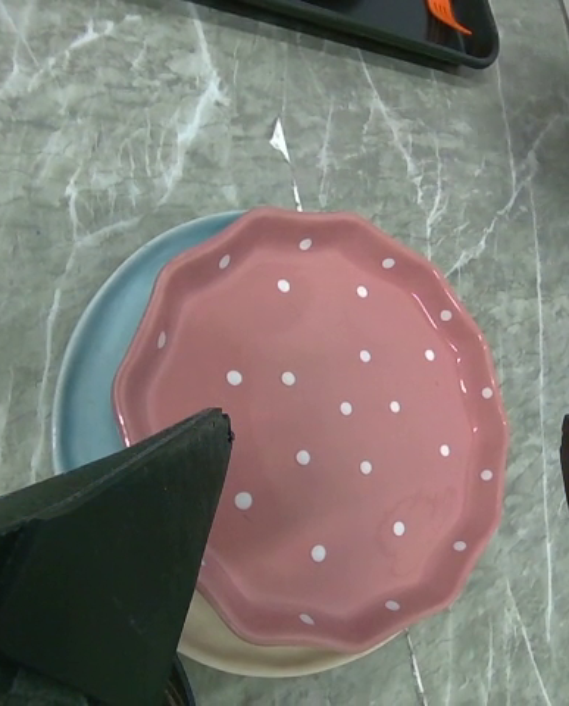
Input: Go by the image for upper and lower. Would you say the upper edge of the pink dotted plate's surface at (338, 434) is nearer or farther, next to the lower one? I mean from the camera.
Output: Farther.
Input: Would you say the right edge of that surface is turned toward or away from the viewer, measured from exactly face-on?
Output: Away.
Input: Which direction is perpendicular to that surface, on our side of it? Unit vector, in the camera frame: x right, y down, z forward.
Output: x=0.44, y=-0.25, z=-0.86
